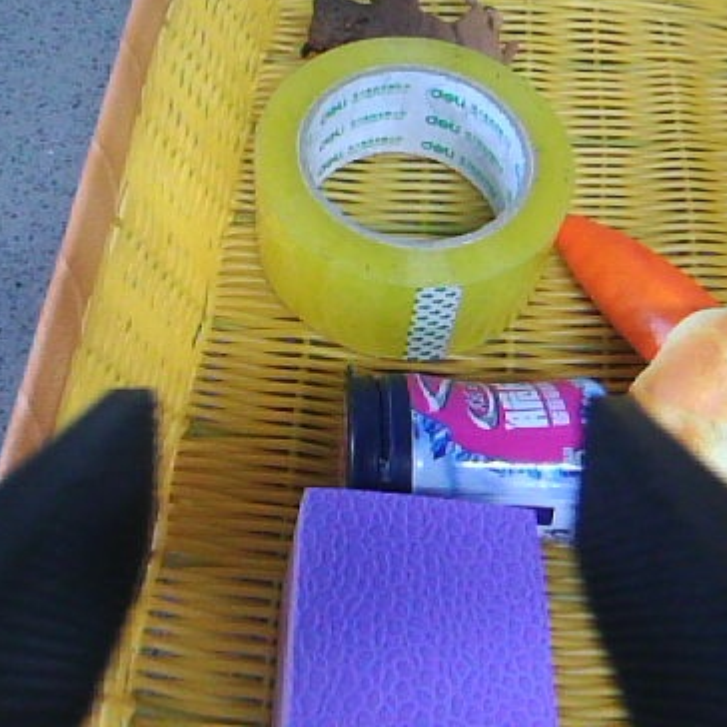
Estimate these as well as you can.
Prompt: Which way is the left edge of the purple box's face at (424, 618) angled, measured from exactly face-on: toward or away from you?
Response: Toward.

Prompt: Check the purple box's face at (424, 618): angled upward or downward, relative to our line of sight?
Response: Up.

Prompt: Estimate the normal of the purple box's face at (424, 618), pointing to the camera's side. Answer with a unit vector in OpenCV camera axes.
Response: (0.11, -0.45, -0.89)

